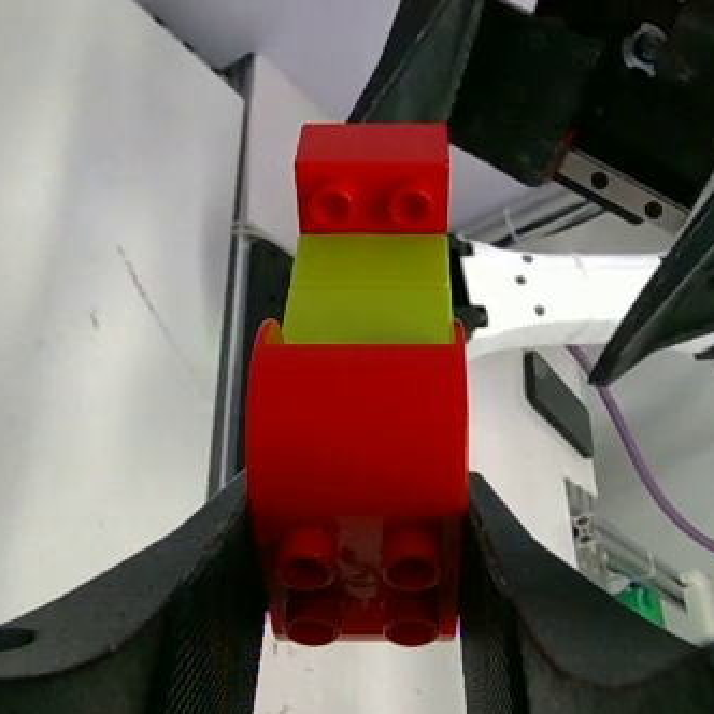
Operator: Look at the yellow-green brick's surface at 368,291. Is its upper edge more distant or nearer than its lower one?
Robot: More distant
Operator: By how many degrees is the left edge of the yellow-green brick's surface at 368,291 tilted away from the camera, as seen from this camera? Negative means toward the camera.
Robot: 0
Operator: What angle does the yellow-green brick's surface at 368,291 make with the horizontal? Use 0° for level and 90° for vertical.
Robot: 54°
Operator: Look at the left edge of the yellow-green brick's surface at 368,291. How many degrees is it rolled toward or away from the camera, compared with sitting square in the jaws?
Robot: Toward the camera by 1°
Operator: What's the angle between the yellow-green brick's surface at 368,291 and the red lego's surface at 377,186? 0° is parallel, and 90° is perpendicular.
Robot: 66°
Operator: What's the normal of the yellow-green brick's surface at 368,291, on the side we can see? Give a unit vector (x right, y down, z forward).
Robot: (-0.01, -0.75, -0.66)
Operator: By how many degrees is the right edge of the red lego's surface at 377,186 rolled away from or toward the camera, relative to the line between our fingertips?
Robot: Toward the camera by 1°
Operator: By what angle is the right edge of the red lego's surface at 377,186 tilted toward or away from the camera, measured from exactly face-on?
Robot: Toward the camera by 3°
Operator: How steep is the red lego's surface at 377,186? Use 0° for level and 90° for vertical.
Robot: 71°
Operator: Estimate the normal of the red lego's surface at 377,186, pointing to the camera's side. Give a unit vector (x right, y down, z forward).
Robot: (-0.08, 0.29, -0.95)
